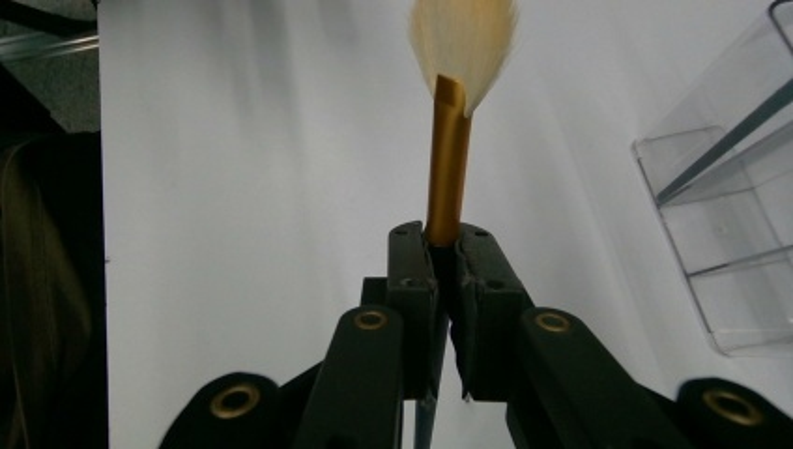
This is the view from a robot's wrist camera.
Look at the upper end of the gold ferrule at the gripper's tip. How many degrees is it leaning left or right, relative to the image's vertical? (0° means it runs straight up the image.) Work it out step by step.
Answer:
Ends: upper (454, 75); lower (442, 245)
Result: 4° right
